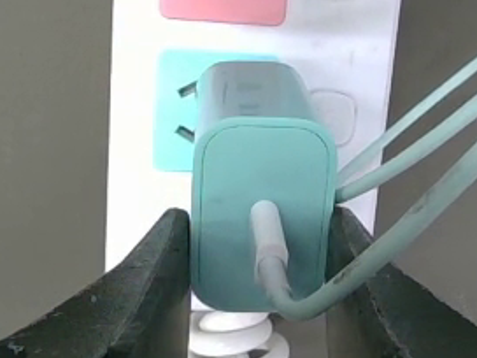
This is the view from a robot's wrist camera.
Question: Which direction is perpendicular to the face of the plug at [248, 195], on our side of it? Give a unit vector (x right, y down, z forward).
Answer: x=-0.01, y=0.34, z=-0.94

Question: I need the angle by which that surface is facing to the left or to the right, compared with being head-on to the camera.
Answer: 0 degrees

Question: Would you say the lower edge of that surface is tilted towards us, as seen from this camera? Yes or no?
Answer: No

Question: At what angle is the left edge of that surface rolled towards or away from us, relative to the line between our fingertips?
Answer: 2 degrees towards

